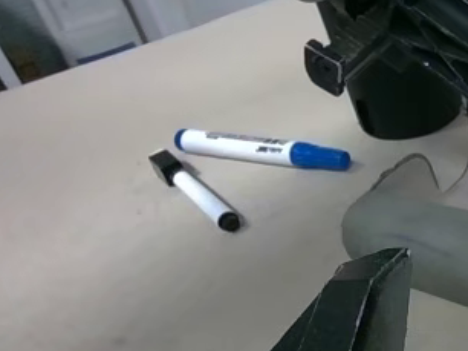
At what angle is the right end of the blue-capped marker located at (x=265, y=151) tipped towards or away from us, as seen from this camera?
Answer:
towards by 47°
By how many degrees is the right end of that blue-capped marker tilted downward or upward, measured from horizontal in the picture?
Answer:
down by 7°
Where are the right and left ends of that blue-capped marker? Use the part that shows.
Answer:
(x=350, y=161) and (x=174, y=140)
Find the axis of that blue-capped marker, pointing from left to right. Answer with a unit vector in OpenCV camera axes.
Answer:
x=0.66, y=0.10, z=-0.75
